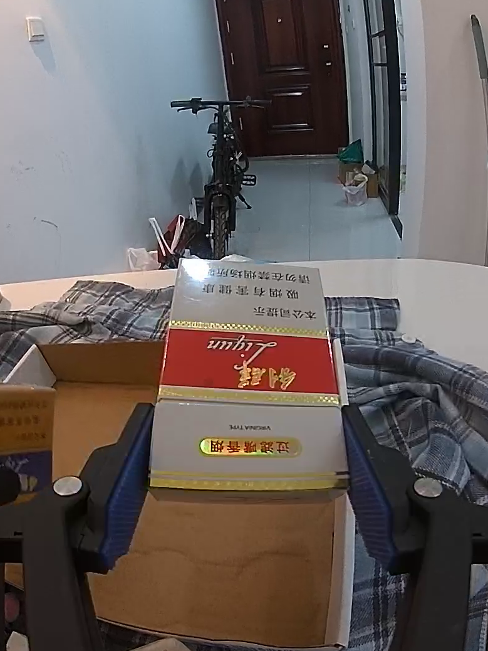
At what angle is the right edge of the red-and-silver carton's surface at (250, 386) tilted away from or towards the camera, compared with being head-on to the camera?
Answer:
Away by 7 degrees
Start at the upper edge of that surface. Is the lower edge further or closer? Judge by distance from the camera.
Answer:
Closer
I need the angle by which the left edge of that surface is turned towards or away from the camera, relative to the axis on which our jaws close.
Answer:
Towards by 5 degrees
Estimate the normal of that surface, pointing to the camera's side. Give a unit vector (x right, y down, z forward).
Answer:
x=0.09, y=-0.60, z=-0.79
